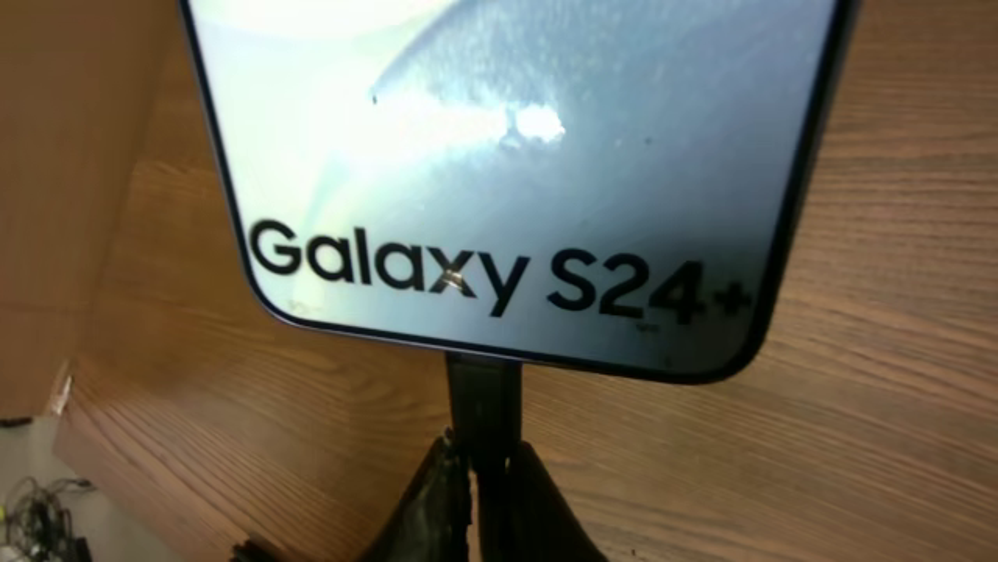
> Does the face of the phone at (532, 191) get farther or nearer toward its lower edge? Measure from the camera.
Farther.
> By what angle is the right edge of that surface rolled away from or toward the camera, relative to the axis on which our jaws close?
Toward by 10°.
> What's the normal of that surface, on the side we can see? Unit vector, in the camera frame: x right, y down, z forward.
[-0.18, 0.40, -0.90]
